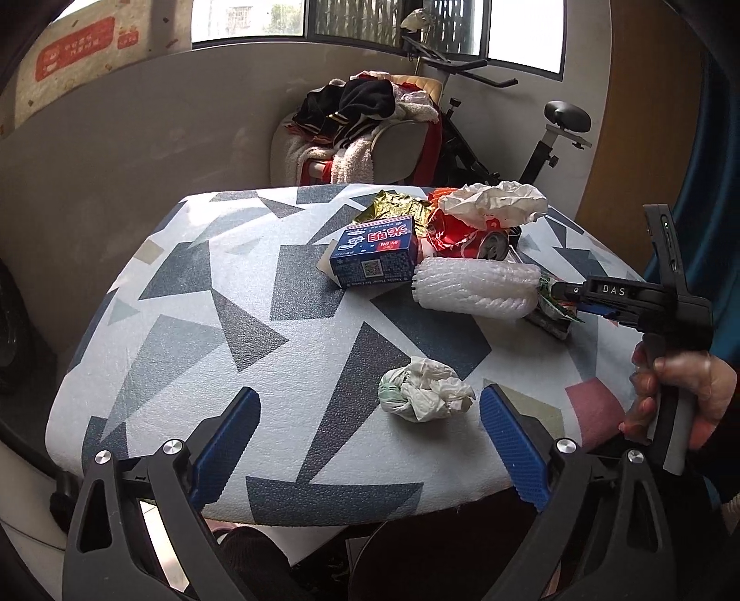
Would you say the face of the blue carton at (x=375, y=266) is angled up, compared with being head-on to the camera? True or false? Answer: False.
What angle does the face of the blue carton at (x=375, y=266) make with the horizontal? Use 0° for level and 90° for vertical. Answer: 89°.
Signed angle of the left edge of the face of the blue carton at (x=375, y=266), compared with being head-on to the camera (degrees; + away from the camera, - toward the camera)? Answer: 10
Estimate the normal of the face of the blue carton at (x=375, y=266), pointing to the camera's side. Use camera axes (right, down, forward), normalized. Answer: [-0.17, 0.63, -0.76]
